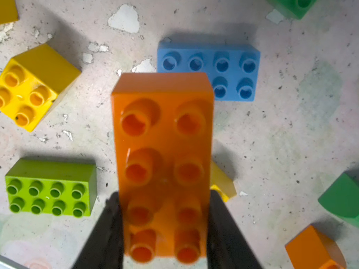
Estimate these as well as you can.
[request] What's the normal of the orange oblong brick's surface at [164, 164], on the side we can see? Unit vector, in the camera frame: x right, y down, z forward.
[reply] (0.09, 0.49, -0.87)
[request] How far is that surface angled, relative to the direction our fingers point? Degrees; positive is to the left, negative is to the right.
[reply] -1
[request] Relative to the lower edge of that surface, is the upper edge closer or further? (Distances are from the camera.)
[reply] Closer.
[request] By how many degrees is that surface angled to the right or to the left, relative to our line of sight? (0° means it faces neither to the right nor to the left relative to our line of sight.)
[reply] Right by 2 degrees.
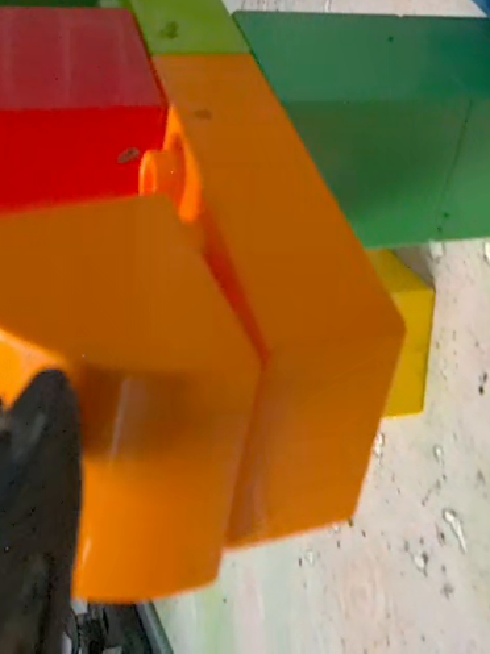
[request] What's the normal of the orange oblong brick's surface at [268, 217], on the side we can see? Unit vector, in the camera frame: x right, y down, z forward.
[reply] (0.16, -0.70, -0.70)
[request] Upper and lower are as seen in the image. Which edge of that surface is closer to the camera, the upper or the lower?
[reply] Lower.
